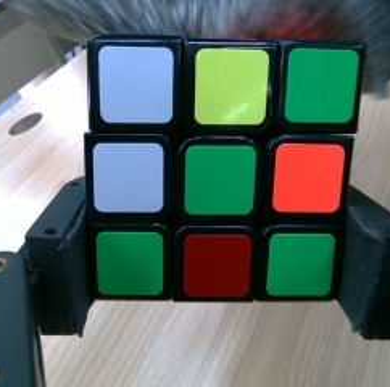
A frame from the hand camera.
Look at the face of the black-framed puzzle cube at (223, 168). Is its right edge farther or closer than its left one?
farther
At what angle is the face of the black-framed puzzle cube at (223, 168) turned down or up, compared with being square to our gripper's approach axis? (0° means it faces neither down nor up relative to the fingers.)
up by 7°
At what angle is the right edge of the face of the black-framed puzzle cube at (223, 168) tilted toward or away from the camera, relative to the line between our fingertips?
0°
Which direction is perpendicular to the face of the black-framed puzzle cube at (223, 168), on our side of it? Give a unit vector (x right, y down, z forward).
[0.08, 0.18, -0.98]
